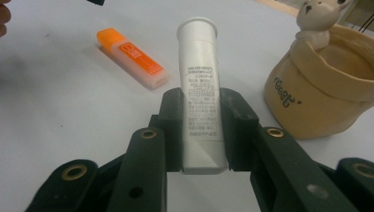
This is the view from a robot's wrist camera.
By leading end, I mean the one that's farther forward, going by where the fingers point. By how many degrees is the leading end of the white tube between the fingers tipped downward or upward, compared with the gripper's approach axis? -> upward by 52°
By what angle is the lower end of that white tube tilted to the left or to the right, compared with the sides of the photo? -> to the right by 4°
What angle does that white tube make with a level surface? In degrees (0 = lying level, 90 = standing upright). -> 20°
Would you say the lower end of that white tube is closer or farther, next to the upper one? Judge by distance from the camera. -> closer
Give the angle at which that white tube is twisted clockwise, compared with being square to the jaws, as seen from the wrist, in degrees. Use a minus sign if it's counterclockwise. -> -3
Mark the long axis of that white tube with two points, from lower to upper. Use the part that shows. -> (206, 174) and (195, 17)
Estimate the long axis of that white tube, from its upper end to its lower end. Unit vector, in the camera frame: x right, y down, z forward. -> [0.04, 0.94, -0.33]
